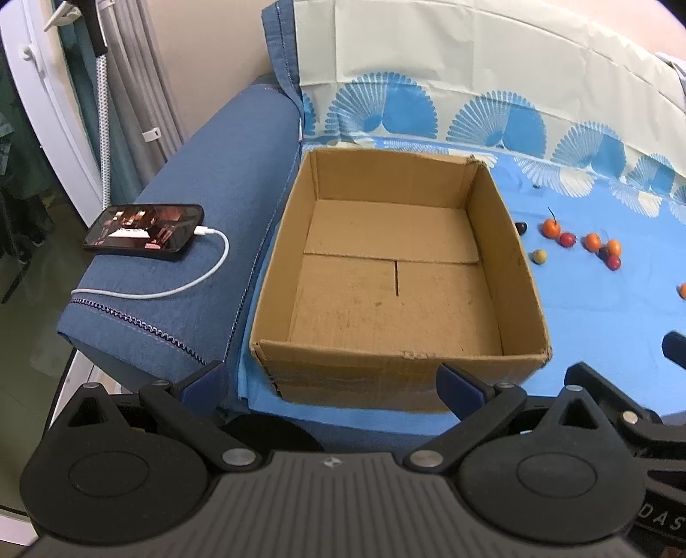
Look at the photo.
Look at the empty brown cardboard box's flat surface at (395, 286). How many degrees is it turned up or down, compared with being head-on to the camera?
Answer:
Up by 37°.
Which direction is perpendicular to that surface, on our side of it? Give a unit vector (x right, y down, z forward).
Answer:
(-0.02, -0.62, -0.78)
